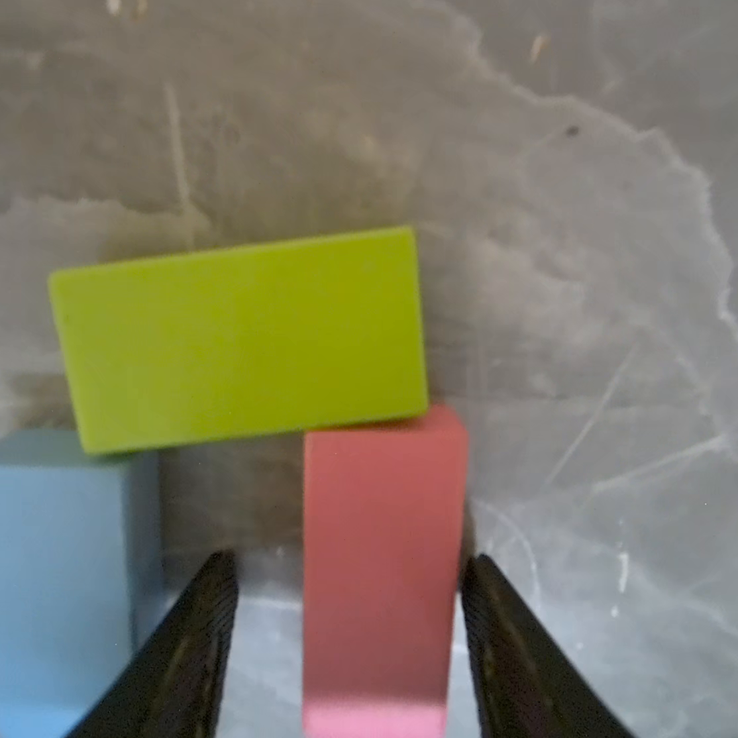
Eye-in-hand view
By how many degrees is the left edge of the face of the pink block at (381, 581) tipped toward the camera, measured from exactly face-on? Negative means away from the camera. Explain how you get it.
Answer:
Normal (right, down, forward): x=0.06, y=0.25, z=-0.97
Result: 5
